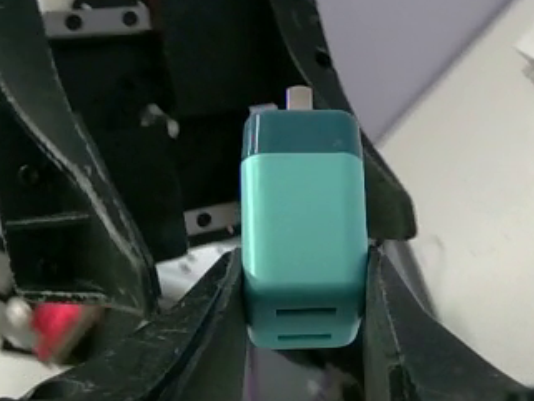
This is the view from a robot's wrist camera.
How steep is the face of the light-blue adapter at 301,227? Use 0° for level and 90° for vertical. 57 degrees
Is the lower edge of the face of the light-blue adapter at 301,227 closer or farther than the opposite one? Closer
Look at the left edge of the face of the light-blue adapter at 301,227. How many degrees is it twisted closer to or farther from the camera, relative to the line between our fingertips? 6 degrees closer
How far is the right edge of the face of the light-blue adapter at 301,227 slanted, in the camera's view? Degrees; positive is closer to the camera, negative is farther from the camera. -3
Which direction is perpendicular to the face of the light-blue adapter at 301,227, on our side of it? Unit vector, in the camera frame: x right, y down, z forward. (0.00, -0.36, -0.93)
